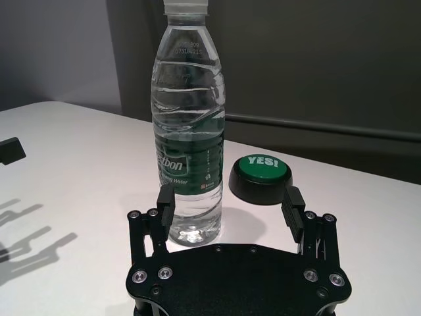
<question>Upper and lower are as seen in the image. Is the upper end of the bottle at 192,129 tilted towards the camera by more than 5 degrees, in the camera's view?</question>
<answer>yep</answer>
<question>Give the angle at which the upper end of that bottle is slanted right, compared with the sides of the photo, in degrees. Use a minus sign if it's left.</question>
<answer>-3</answer>
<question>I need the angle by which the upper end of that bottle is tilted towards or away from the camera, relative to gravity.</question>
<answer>3 degrees away</answer>
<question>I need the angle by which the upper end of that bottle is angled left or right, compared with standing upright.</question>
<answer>2 degrees left</answer>
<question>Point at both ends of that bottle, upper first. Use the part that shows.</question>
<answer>185,0 and 199,245</answer>
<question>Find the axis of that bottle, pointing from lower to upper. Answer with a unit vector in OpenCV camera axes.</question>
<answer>x=-0.02, y=-0.90, z=-0.44</answer>
